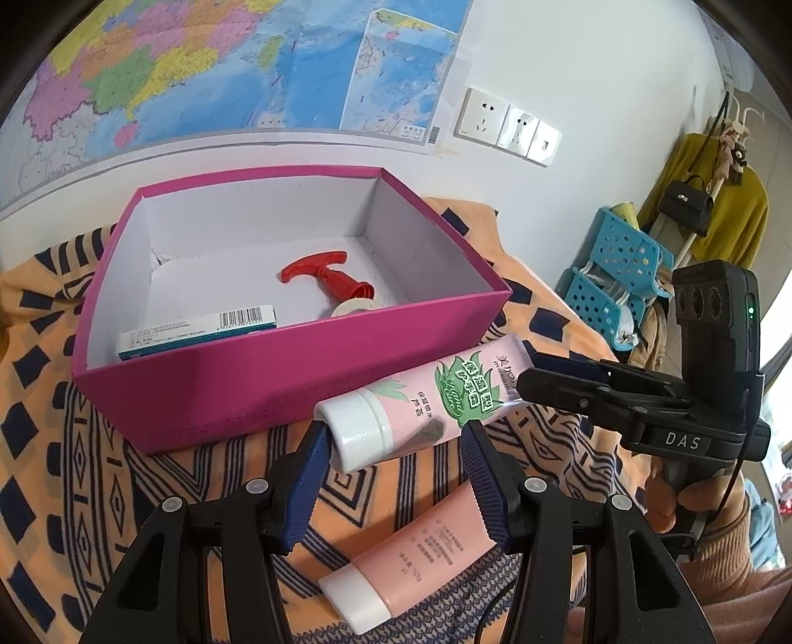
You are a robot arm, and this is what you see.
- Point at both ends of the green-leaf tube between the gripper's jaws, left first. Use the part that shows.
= (323, 442) and (532, 362)
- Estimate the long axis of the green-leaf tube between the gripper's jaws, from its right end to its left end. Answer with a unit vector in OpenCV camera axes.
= (-0.82, 0.14, -0.56)
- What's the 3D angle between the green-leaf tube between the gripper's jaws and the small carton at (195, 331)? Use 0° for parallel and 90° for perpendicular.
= 4 degrees
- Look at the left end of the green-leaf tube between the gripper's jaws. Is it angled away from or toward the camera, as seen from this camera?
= toward
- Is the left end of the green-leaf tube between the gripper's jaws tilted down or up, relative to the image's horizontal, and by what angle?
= 21 degrees down
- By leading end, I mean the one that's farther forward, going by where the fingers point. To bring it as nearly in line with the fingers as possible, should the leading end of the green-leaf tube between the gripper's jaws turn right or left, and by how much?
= turn it 55 degrees left
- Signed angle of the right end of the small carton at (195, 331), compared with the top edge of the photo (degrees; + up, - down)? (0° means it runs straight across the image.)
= 12
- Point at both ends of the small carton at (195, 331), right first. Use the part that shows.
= (276, 315) and (116, 350)
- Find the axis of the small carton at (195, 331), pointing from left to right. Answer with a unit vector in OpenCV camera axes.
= (0.85, -0.15, 0.50)
